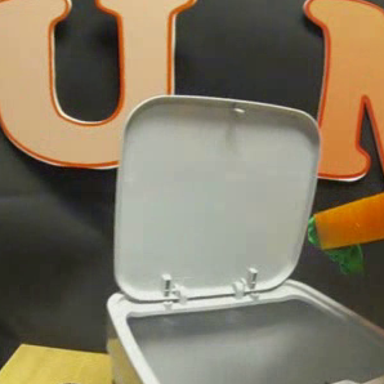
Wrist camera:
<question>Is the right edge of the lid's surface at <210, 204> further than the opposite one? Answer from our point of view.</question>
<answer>yes</answer>
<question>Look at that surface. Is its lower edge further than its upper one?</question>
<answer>yes</answer>
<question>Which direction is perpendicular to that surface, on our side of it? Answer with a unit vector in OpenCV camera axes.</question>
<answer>(0.38, 0.25, -0.89)</answer>
